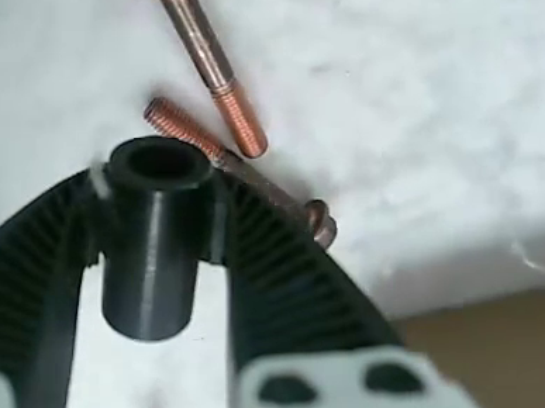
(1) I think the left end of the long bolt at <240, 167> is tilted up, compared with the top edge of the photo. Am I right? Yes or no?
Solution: Yes
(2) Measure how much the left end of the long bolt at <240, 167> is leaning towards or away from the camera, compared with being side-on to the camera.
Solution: 27° towards
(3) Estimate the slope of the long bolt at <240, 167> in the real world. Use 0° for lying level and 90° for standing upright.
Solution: 4°
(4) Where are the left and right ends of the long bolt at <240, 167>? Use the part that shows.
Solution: <148, 104> and <337, 234>
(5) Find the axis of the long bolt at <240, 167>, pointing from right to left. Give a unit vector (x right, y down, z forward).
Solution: [-0.72, -0.48, -0.50]
